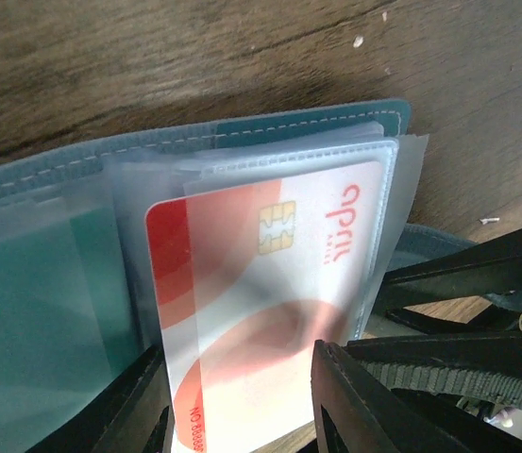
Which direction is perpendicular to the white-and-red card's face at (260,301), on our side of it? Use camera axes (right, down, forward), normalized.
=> (0.48, 0.43, -0.76)
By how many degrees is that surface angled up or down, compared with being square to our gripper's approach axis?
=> 5 deg down
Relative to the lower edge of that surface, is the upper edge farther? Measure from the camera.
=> no
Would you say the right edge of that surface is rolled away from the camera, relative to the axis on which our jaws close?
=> yes
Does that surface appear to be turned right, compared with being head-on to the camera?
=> yes
